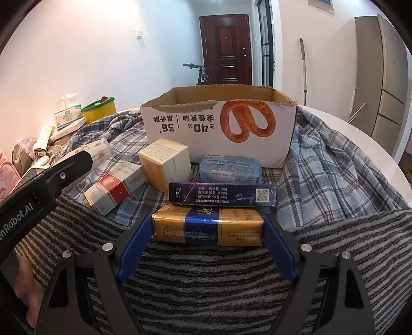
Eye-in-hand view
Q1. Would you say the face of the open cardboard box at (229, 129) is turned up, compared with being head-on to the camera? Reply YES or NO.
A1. NO

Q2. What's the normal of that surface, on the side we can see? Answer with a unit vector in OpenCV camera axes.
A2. (-0.24, 0.58, -0.78)

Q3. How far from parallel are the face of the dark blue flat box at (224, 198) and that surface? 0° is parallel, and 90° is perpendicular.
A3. 49 degrees

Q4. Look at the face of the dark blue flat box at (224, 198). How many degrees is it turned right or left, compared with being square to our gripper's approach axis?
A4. Left by 8 degrees

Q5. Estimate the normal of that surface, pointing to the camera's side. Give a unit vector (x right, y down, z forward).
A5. (-0.12, -0.23, -0.96)

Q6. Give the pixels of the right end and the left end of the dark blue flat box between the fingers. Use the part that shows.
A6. (276, 195) and (168, 193)

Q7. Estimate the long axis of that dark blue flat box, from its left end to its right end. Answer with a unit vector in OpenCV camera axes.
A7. (0.99, 0.01, -0.13)

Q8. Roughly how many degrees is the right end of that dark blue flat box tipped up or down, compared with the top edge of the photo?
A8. Down by 1 degree

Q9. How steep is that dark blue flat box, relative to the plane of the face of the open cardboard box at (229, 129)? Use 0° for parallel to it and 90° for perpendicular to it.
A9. 7 degrees

